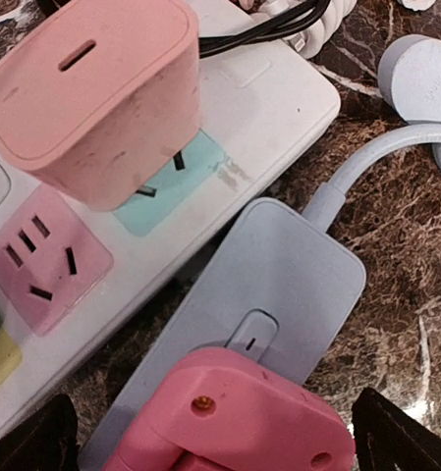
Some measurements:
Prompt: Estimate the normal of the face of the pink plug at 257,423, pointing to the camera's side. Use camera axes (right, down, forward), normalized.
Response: [0.04, -0.08, -1.00]

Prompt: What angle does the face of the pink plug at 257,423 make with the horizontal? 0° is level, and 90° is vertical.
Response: 1°

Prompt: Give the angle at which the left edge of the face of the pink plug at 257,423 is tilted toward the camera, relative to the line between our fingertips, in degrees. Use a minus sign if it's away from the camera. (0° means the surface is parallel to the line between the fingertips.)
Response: 1

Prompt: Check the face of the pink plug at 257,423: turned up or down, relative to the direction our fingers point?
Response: up

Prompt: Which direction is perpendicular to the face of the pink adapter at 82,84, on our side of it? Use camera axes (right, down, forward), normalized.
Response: [0.05, -0.07, -1.00]

